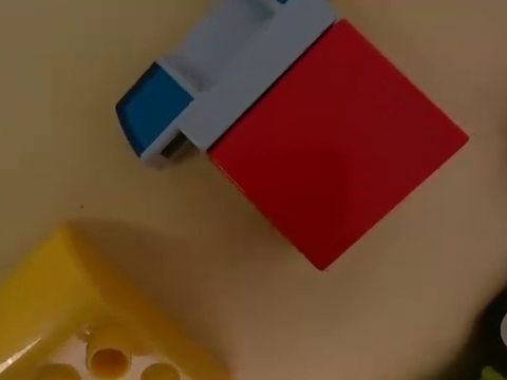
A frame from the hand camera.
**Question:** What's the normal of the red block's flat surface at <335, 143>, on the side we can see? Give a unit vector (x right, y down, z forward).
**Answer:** x=0.00, y=-0.06, z=-1.00

